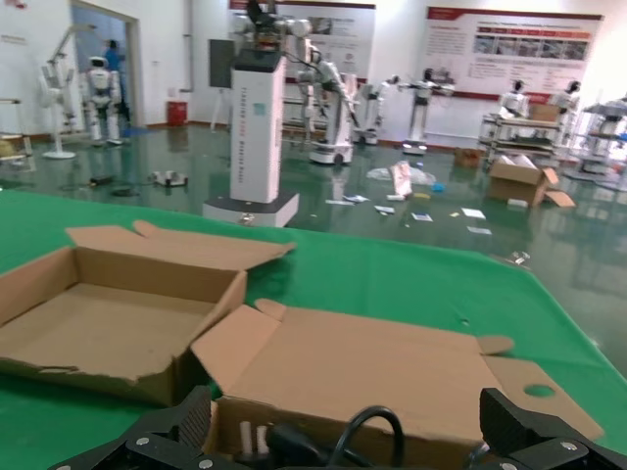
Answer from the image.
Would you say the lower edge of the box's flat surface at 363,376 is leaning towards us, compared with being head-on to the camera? Yep
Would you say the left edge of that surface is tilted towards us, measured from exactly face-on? Yep
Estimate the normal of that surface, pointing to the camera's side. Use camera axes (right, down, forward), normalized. x=0.12, y=-0.98, z=-0.15
